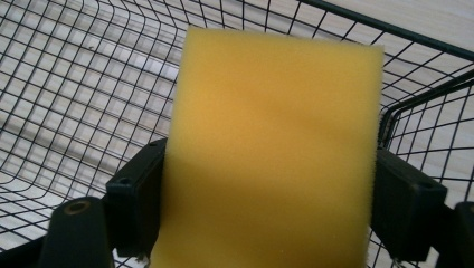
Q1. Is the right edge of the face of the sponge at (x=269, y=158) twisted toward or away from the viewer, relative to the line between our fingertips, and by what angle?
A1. 4° toward.

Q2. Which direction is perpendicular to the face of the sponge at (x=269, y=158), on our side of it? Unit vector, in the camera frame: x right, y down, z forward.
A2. x=-0.05, y=-0.06, z=-1.00

